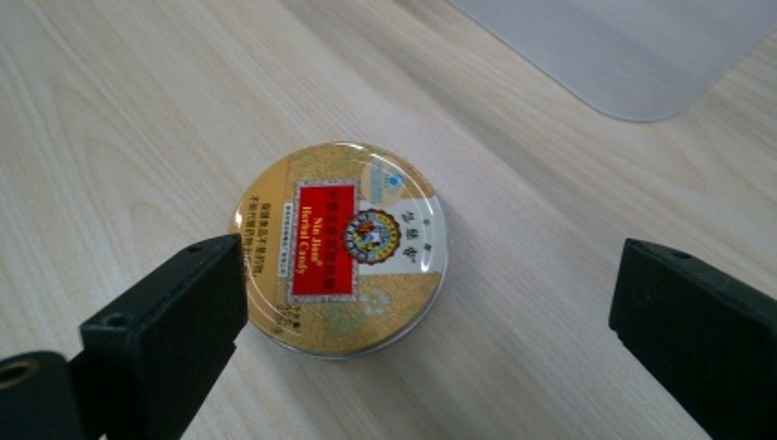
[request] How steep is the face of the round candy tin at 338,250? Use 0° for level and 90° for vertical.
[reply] 0 deg
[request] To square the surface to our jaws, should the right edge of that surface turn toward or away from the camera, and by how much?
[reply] Turn it 3 deg away from the camera
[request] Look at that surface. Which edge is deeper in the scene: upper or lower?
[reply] Upper
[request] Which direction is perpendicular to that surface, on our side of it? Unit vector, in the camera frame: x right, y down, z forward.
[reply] (-0.04, -0.39, -0.92)
